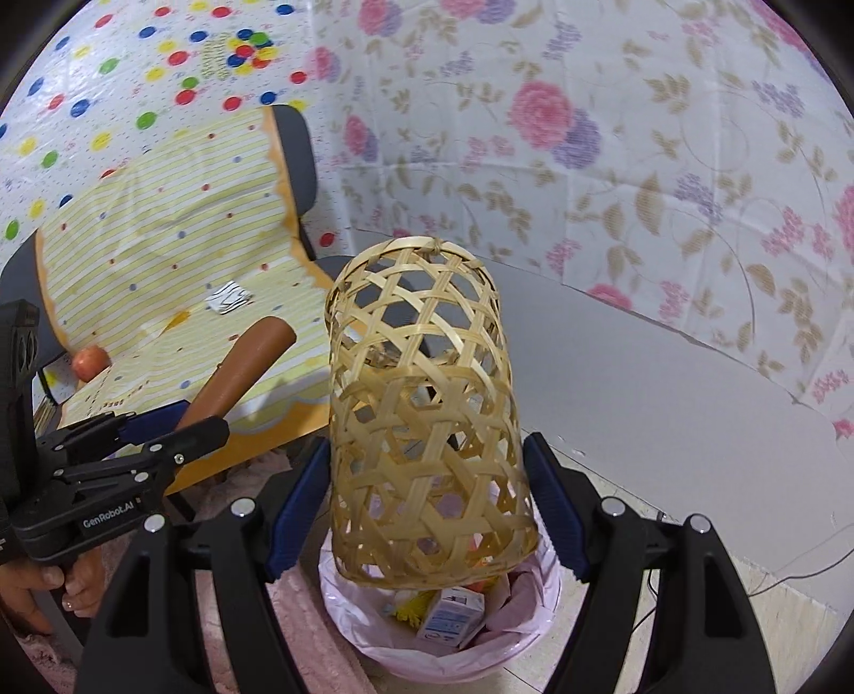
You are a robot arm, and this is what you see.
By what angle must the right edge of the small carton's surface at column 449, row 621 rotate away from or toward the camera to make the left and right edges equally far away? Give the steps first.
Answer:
Normal (right, down, forward): (-0.13, 0.05, -0.99)
Result: turn it 7 deg away from the camera
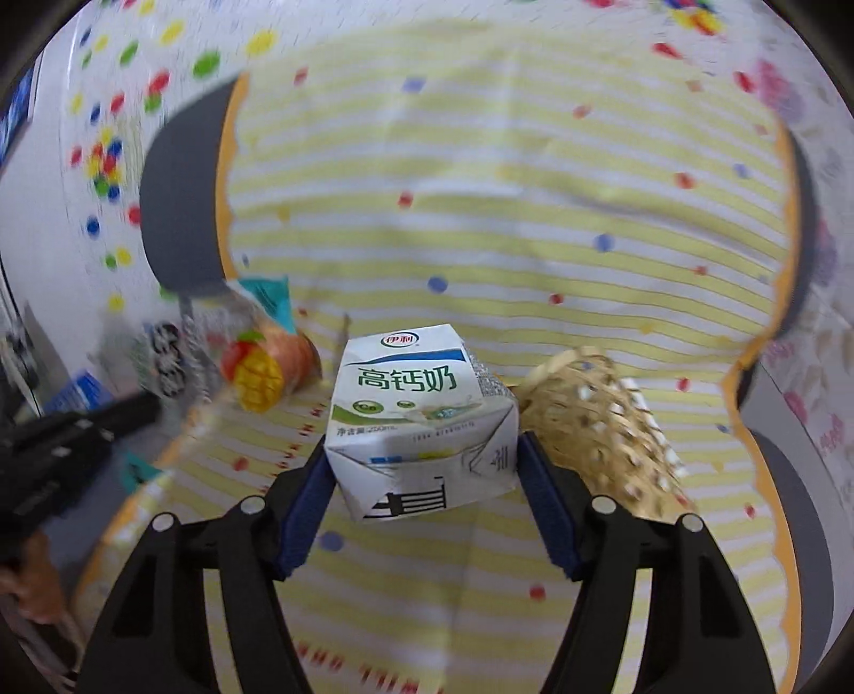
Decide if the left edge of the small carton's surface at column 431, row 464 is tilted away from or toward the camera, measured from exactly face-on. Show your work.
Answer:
Normal (right, down, forward): (0.16, 0.23, -0.96)
Result: toward the camera
